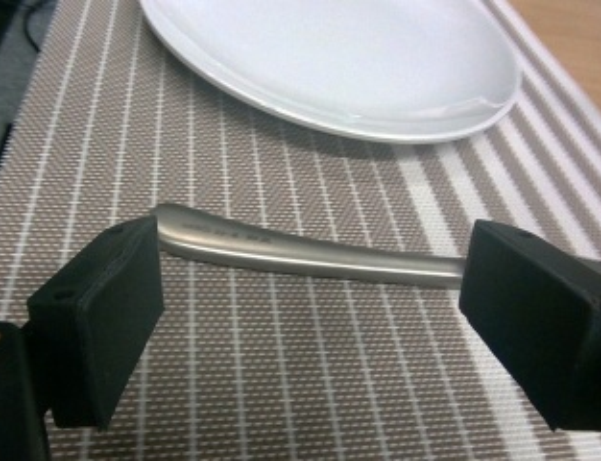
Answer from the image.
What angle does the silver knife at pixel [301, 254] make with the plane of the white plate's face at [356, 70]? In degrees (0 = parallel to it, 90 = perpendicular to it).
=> 3°.
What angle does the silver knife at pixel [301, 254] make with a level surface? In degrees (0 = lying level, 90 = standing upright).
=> 2°.
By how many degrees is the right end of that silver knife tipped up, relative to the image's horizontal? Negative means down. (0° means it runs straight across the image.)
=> -9
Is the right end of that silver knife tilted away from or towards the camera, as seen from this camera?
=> Away.
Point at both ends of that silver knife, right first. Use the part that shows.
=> [462, 279] and [149, 231]
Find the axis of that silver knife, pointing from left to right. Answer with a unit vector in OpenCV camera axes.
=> (0.96, 0.16, 0.24)
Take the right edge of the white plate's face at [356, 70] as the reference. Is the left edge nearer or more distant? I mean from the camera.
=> Nearer.
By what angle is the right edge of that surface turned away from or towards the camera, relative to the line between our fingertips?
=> Away by 10°.
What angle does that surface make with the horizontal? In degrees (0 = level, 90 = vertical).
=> 1°.
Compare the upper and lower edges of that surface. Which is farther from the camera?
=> Upper.
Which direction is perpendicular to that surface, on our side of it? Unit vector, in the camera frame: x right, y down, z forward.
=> (0.22, -0.58, -0.79)
